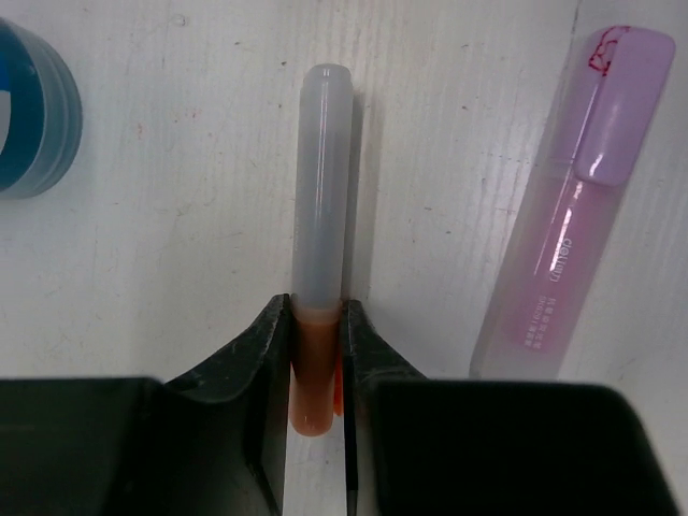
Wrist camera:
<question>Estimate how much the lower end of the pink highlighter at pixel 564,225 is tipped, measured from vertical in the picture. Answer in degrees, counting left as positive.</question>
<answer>20</answer>
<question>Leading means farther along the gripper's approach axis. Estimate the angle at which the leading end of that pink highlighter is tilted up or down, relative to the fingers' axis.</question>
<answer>56 deg up</answer>
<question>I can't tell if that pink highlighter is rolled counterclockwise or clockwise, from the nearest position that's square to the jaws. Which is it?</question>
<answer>clockwise</answer>
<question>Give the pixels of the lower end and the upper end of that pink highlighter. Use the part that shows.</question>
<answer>504,390 and 636,27</answer>
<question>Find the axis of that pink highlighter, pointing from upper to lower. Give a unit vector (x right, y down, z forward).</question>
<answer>x=-0.20, y=0.94, z=0.28</answer>
